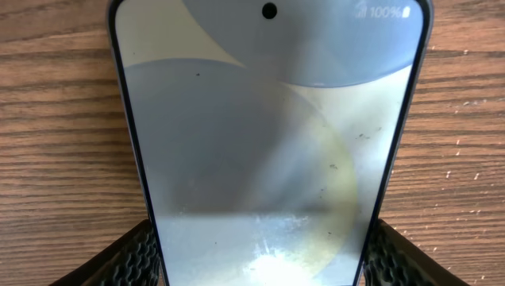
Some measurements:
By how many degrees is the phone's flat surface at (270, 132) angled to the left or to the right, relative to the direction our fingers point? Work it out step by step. Normal (right, down, forward): x=-0.02, y=0.40, z=-0.92
Fingers: x=0.00, y=-0.44, z=0.90
Result: Left by 1°.
